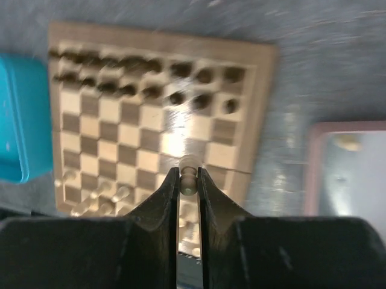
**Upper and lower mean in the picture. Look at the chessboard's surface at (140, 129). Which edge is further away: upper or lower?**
lower

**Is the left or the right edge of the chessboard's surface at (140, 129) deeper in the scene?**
left

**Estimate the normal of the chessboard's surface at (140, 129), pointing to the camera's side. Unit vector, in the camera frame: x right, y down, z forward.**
[-0.26, 0.26, -0.93]

